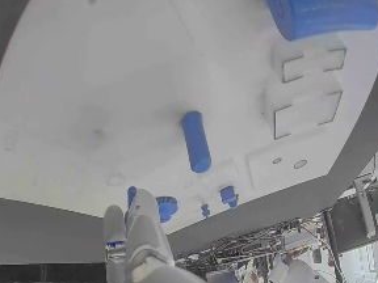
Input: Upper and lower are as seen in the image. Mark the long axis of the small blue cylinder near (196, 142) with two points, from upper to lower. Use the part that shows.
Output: (189, 112) and (203, 172)
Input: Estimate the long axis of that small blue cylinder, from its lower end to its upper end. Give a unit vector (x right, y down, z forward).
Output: (-0.20, -0.74, 0.64)
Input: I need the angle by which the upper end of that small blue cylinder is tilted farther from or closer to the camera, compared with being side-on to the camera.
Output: farther by 40 degrees
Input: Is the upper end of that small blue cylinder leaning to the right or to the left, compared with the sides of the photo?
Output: left
